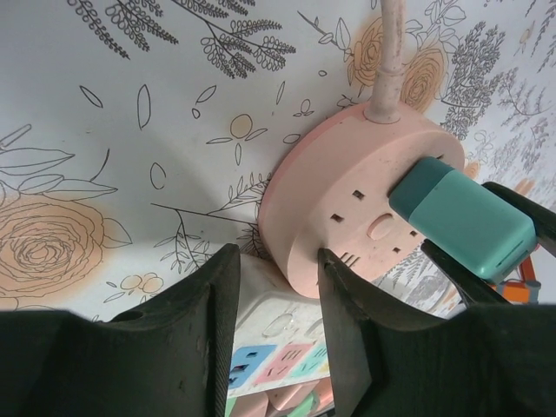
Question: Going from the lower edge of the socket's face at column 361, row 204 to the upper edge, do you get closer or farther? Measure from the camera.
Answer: Closer.

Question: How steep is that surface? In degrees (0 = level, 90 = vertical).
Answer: 6°.

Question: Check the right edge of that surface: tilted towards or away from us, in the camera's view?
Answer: Away.

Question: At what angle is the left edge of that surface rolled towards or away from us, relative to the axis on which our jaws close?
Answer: Towards by 28°.

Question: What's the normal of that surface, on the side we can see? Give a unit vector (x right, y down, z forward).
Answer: (0.46, 0.62, -0.64)

